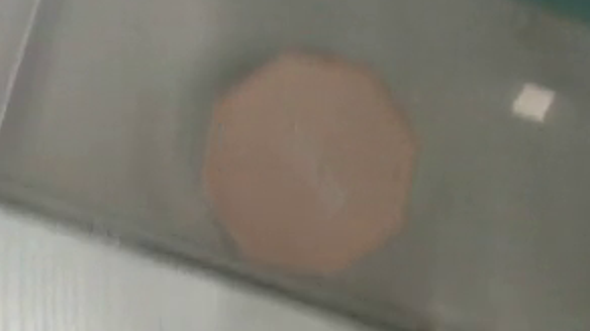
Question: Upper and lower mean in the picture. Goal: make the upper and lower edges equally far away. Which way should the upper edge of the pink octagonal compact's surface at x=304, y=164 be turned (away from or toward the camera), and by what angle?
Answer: Turn it toward the camera by 6 degrees

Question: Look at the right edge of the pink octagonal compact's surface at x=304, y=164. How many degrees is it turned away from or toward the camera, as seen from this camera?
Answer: Away from the camera by 4 degrees

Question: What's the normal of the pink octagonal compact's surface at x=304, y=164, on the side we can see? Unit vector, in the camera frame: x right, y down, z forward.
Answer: (0.05, -0.11, -0.99)

